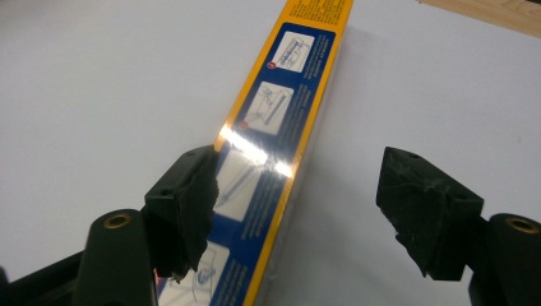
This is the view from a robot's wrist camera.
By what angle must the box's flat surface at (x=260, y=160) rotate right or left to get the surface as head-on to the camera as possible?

Turn it 3 degrees right

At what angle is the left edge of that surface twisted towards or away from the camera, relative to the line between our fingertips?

2 degrees away from the camera

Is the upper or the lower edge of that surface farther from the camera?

The upper edge

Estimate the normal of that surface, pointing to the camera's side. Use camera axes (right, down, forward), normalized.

x=-0.02, y=-0.47, z=-0.88

